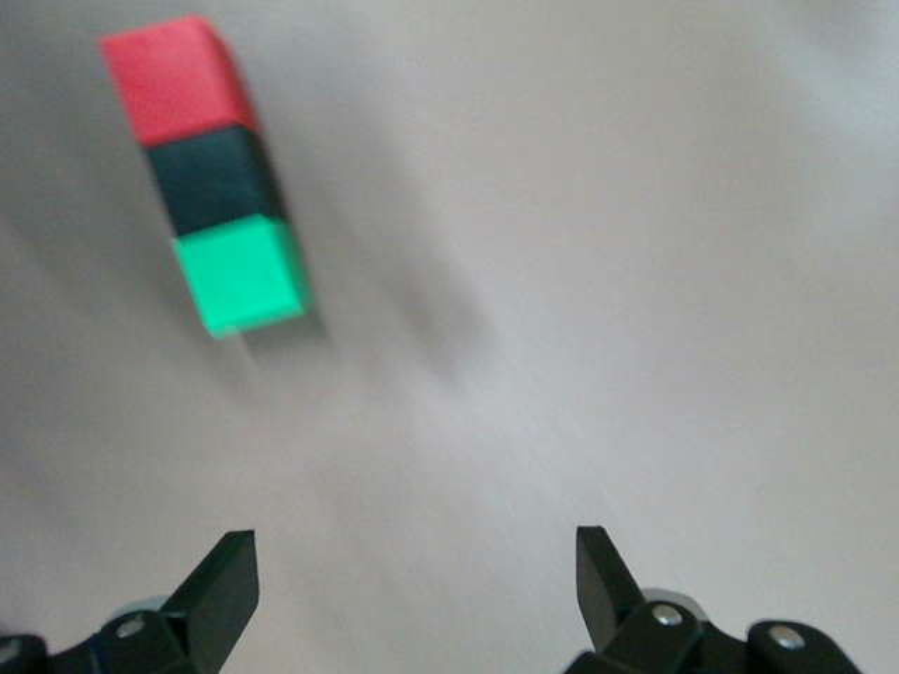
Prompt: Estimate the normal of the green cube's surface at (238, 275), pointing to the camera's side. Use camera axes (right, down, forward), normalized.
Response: (0.06, 0.09, -0.99)

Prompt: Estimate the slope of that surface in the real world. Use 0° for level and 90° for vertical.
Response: 6 deg

